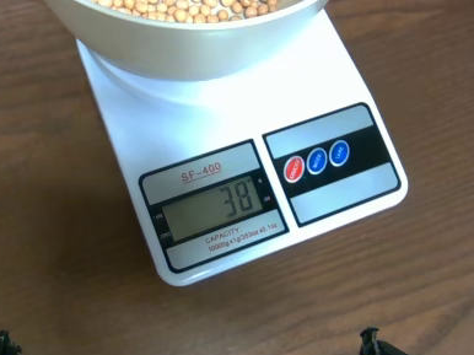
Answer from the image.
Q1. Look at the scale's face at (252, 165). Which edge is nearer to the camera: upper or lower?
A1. Lower.

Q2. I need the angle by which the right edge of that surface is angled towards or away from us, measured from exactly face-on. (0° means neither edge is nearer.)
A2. 14 degrees away.

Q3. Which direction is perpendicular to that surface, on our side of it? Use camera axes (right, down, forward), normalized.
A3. (0.19, -0.26, -0.95)

